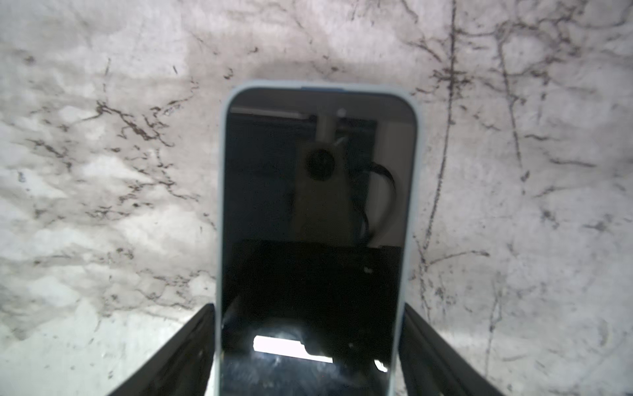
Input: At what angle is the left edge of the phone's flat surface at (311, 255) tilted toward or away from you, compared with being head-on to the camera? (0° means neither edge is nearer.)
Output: away by 3°
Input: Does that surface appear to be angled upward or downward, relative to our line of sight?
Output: down
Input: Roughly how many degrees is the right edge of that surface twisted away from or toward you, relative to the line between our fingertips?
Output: toward by 4°
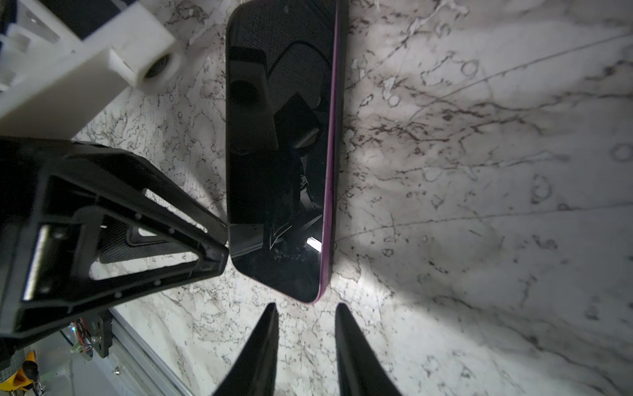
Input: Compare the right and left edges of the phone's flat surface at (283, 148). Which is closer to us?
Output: right
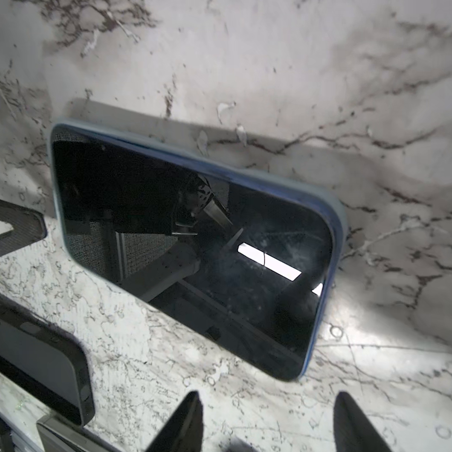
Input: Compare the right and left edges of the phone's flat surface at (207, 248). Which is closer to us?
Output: right
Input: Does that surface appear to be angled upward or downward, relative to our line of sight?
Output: down
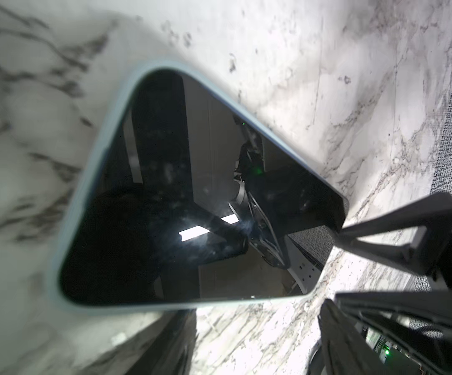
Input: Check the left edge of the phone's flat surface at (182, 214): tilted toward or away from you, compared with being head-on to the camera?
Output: toward
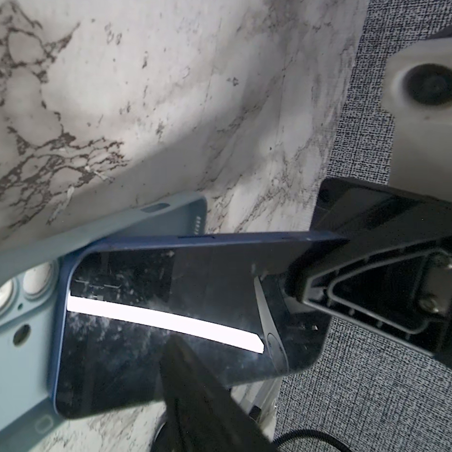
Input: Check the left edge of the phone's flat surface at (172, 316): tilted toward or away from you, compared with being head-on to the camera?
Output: toward
